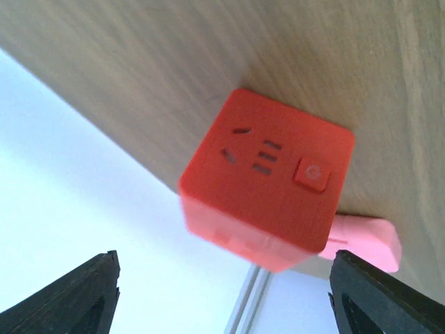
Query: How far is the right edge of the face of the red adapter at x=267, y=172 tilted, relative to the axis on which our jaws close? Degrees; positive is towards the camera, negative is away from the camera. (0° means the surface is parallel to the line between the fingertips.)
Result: -6
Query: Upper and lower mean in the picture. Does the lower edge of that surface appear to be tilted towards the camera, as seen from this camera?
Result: Yes.
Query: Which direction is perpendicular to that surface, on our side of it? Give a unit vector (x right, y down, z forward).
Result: (0.09, -0.46, -0.88)
